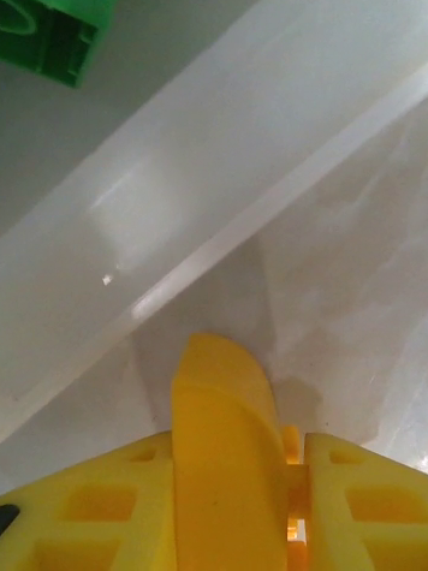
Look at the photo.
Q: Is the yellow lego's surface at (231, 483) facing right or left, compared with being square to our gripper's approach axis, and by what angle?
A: 1 degree right
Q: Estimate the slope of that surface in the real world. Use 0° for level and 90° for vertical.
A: 12 degrees
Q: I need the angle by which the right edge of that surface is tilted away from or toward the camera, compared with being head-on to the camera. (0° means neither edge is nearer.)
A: 0 degrees
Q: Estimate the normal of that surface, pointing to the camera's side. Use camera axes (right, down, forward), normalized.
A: (-0.04, -0.03, -1.00)
